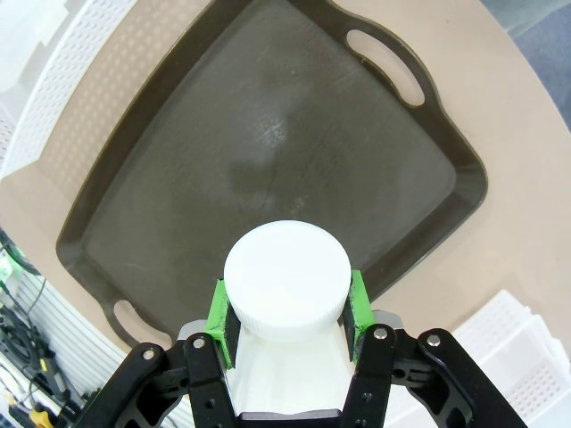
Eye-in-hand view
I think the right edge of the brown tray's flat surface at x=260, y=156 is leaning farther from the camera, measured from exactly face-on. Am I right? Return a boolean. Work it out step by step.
Normal (right, down, forward): [-0.09, 0.32, -0.94]
Result: false
